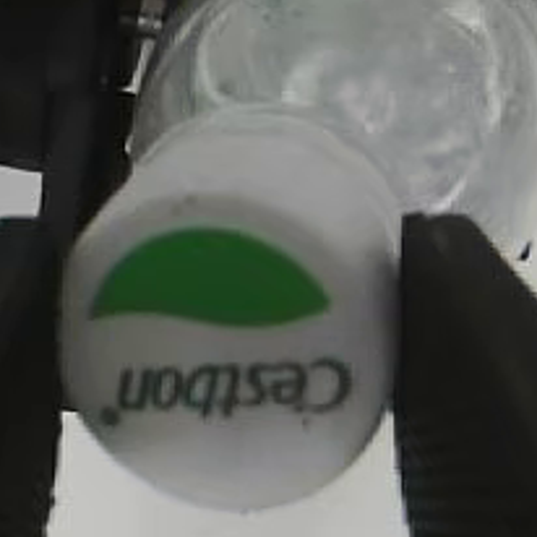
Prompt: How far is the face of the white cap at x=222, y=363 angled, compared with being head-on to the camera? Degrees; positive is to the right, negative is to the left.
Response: -14

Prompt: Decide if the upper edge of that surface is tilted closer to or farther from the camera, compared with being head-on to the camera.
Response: closer

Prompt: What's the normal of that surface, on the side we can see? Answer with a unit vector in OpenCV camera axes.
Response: (-0.19, 0.35, -0.92)

